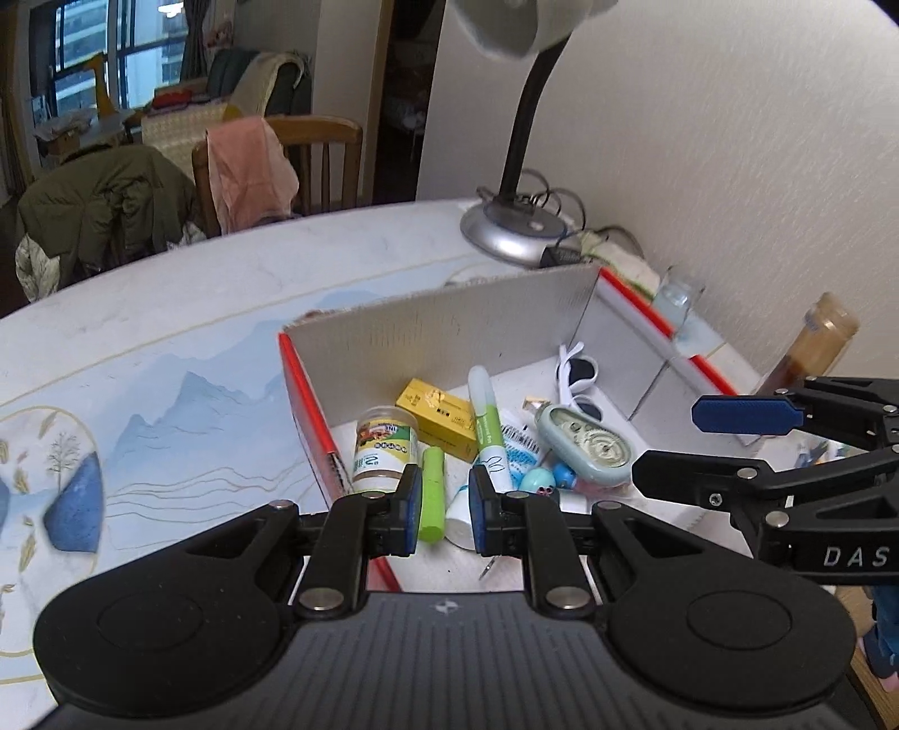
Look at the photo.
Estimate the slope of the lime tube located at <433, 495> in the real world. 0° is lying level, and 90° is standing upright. 13 deg
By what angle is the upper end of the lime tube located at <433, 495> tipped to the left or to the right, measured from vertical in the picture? 0 deg
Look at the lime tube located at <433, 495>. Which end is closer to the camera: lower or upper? Lower
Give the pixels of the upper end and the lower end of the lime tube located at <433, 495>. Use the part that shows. <433, 446> and <433, 544>
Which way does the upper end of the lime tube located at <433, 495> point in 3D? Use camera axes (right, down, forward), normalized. [-0.02, -0.53, 0.85]
